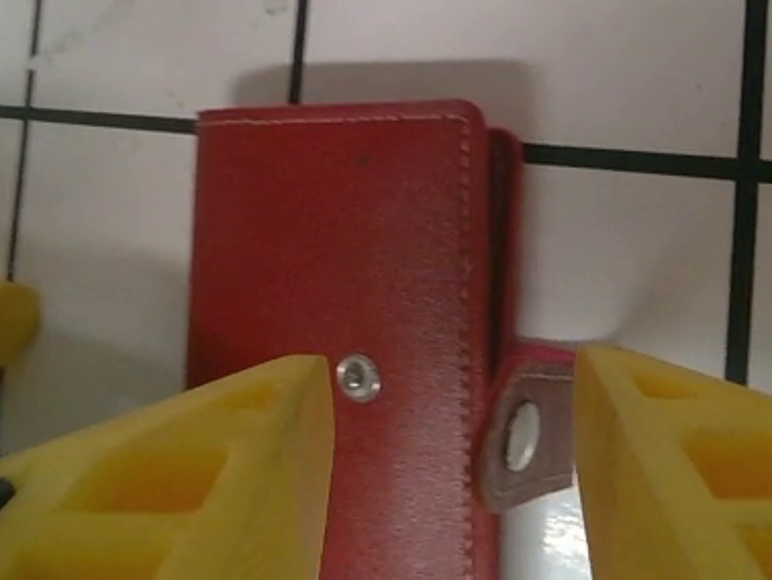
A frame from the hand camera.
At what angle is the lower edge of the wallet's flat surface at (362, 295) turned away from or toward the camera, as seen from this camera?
10° away from the camera.

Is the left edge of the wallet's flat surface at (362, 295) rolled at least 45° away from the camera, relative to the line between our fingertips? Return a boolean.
False

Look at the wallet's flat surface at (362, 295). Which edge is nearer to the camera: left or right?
The right edge.

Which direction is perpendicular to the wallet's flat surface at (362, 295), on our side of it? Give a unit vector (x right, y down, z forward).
x=-0.52, y=0.14, z=-0.84

